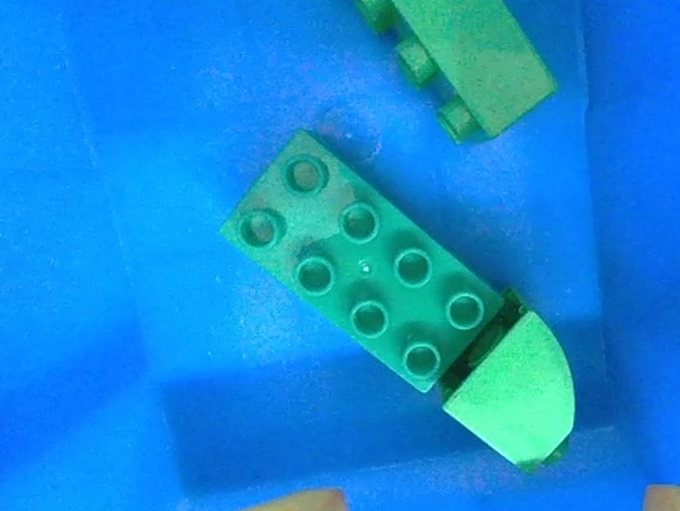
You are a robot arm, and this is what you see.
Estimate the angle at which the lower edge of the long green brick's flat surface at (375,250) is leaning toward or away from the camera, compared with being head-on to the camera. away by 6°
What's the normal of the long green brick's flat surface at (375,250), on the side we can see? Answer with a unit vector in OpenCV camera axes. (-0.13, 0.11, -0.99)
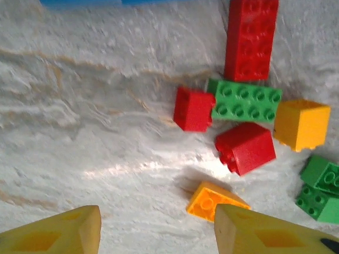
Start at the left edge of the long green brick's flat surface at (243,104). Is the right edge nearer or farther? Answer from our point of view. farther
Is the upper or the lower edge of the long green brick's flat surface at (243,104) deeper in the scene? lower
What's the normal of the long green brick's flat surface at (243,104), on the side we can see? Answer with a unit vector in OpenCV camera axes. (0.26, 0.30, -0.92)
